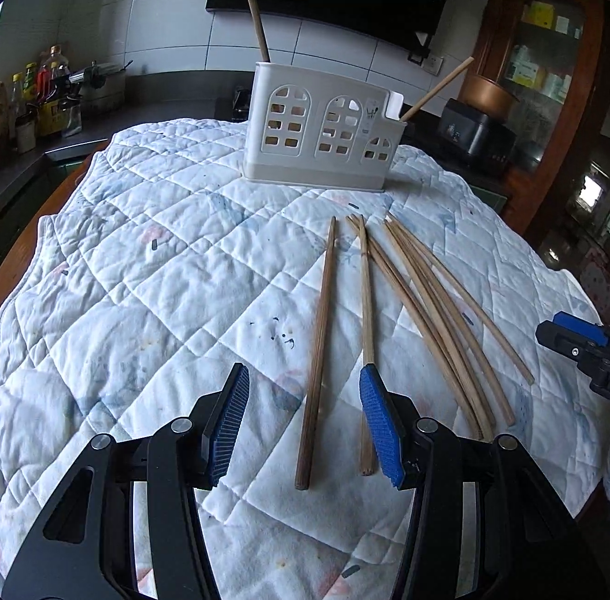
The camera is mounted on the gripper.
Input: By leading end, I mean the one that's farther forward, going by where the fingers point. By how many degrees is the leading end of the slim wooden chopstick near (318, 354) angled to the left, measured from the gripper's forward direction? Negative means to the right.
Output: -9
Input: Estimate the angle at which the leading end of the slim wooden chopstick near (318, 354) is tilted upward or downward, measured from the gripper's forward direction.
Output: Up by 31°.
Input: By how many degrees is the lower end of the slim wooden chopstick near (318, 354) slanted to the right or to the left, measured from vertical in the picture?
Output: Left by 7°.
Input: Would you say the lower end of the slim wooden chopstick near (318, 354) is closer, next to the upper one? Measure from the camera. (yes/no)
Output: Yes.
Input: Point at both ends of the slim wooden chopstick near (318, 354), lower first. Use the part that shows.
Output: (300, 490) and (333, 216)
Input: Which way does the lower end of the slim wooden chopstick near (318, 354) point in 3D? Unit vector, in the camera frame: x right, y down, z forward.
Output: [-0.13, 0.72, -0.68]
